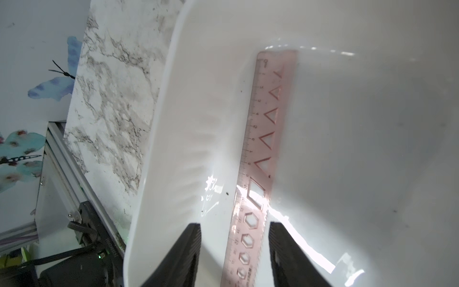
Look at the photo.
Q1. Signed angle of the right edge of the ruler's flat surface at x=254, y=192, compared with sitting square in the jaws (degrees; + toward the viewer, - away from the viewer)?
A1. 27

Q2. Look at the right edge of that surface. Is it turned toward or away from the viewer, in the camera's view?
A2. Toward the viewer

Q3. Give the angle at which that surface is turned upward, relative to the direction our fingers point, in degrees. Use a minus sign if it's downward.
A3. 22

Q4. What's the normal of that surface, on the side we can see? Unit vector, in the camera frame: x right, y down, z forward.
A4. (-0.47, 0.06, -0.88)

